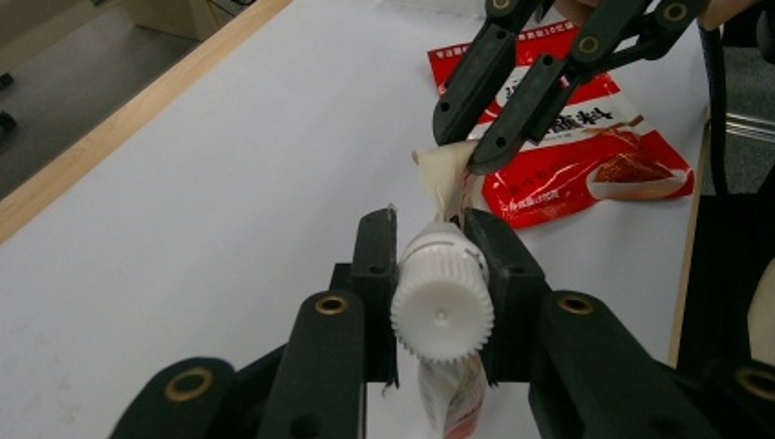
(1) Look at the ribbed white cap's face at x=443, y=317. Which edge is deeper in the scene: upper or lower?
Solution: the lower edge
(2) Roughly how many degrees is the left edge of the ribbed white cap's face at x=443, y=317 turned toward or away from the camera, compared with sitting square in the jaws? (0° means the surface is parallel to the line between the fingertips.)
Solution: 1° away from the camera
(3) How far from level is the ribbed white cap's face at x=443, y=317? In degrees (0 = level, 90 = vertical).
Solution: 44°
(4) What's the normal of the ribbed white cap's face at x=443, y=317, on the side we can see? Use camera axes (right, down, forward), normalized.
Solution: (-0.03, 0.16, -0.99)
